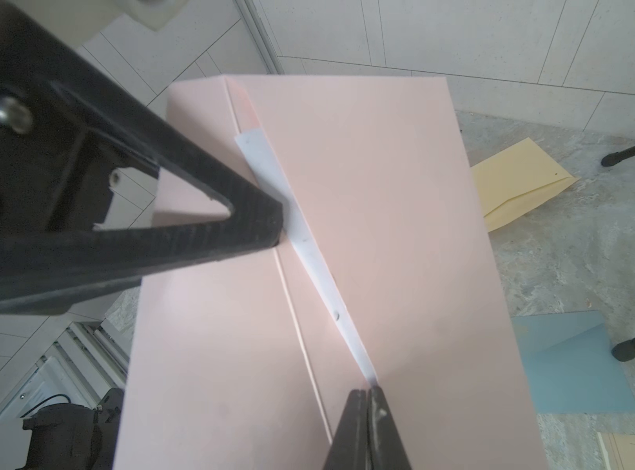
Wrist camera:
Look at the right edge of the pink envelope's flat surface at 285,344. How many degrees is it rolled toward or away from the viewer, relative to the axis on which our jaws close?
13° away.
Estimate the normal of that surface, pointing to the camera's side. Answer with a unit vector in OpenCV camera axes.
[0.06, -0.27, -0.96]
